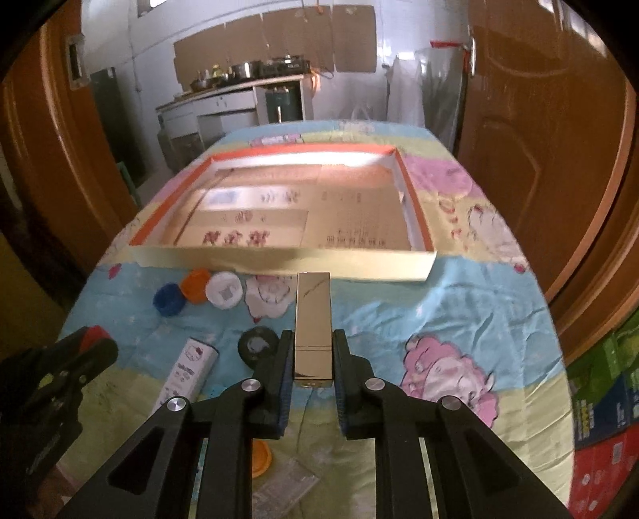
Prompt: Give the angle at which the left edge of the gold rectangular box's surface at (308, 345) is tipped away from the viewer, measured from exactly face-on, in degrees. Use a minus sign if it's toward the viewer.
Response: 3

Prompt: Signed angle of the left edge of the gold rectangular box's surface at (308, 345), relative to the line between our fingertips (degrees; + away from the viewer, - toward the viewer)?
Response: 2

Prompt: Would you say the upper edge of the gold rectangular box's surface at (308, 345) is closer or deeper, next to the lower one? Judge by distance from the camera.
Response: Deeper

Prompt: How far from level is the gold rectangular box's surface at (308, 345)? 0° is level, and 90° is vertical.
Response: 3 deg

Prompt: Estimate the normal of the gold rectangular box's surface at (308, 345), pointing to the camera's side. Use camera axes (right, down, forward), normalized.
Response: [-0.02, -0.67, -0.74]

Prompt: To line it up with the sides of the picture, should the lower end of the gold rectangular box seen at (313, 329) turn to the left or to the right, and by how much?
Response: 0 deg

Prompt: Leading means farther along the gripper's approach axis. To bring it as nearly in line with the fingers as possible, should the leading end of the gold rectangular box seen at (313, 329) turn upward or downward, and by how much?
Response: Turn it 37 deg down

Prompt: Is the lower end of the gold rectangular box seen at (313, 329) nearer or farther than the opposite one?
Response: Nearer

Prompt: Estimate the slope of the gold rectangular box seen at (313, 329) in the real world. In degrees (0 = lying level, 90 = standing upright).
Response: 3 deg

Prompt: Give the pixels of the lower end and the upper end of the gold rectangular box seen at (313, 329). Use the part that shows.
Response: (313, 385) and (313, 272)

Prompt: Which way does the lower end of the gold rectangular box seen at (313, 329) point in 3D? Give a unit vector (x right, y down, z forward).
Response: [0.01, 0.75, -0.66]

